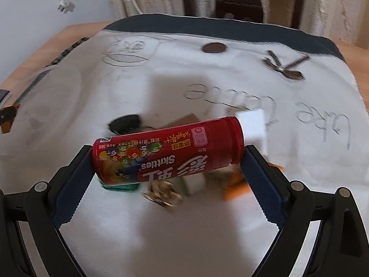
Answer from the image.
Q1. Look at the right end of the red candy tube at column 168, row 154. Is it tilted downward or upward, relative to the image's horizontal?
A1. Upward

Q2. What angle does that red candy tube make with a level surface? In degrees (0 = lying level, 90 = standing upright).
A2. 4 degrees

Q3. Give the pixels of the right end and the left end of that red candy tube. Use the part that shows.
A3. column 243, row 136 and column 93, row 165

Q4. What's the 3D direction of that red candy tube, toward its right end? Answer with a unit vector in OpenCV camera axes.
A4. (0.98, -0.20, 0.08)

